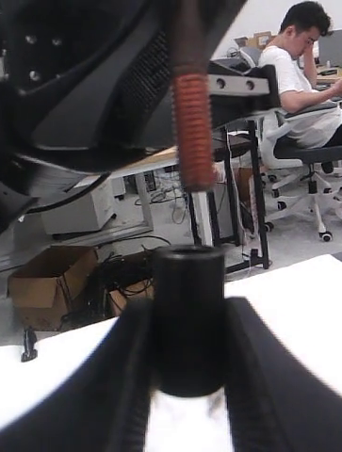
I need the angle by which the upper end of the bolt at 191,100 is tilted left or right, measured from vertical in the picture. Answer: left by 4 deg
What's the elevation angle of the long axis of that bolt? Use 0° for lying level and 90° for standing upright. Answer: 73 deg
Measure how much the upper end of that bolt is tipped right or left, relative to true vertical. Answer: right by 5 deg
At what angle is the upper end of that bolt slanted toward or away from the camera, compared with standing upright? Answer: away from the camera by 16 deg
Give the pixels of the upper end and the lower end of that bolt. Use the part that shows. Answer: 185,0 and 197,191
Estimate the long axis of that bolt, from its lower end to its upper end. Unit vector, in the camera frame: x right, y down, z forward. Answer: x=-0.06, y=-1.00, z=-0.07
